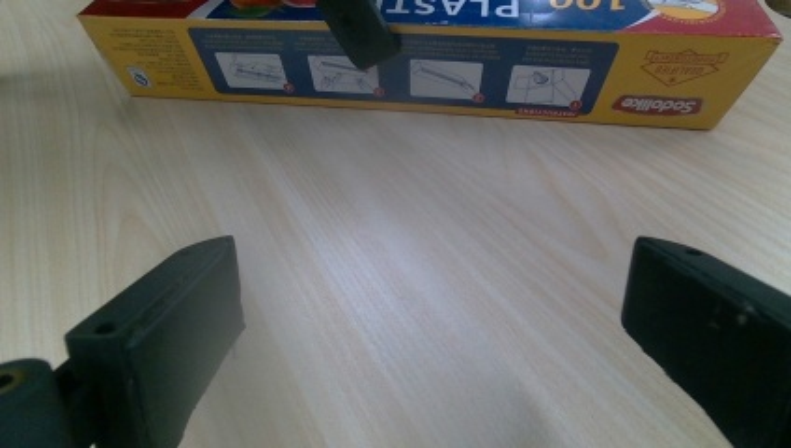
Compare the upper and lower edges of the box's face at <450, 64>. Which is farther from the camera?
Lower
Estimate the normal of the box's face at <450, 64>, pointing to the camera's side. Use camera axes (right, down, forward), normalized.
(-0.14, 0.79, -0.59)
